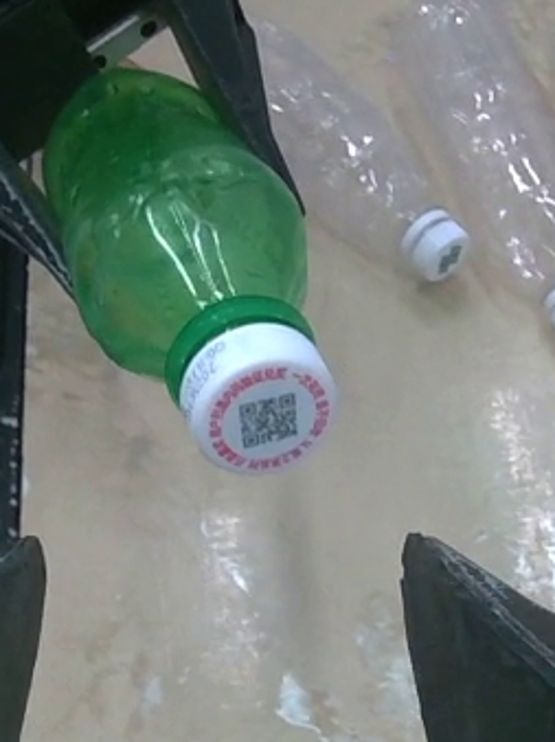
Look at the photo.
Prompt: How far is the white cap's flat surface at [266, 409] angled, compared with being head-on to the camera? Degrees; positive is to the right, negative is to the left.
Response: 18

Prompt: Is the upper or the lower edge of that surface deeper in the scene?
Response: lower

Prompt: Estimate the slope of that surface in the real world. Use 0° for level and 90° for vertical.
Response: 68°

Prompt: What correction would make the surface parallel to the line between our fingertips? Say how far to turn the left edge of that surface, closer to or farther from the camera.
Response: turn it farther from the camera by 13°

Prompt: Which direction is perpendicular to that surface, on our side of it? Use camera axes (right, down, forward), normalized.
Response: x=0.27, y=0.51, z=-0.81

